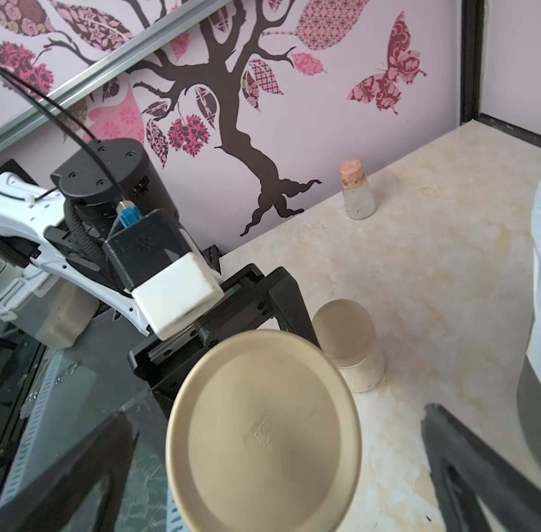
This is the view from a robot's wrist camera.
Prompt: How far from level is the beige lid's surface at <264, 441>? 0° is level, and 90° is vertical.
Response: 27°.

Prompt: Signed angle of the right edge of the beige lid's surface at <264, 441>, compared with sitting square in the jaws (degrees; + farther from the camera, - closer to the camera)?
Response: -2

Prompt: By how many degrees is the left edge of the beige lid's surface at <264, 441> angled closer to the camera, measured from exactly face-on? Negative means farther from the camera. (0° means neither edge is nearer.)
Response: -4

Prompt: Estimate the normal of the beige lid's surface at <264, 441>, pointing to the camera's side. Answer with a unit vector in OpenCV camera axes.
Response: [-0.05, -0.42, -0.91]

